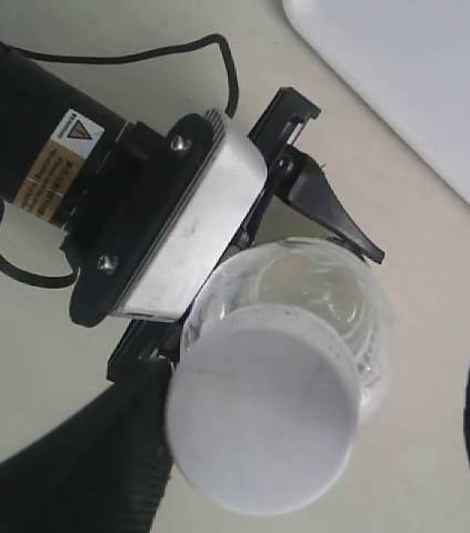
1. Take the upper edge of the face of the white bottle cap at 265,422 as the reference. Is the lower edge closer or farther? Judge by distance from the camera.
farther
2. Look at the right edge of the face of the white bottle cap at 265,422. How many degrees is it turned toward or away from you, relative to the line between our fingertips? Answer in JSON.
{"direction": "toward", "degrees": 4}
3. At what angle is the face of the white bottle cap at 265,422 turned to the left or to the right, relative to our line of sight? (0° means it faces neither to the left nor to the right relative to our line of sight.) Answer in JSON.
{"direction": "left", "degrees": 8}
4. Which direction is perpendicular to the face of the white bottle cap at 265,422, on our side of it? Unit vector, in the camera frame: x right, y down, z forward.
[-0.20, 0.08, -0.98]
